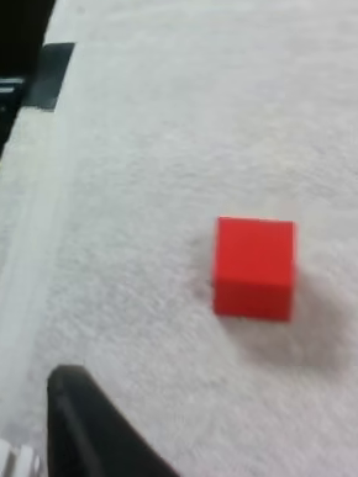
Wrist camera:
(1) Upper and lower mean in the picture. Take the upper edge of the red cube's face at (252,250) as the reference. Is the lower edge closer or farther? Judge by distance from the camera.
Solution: closer
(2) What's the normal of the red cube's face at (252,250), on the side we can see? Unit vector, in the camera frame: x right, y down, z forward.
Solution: [-0.04, -0.56, -0.83]
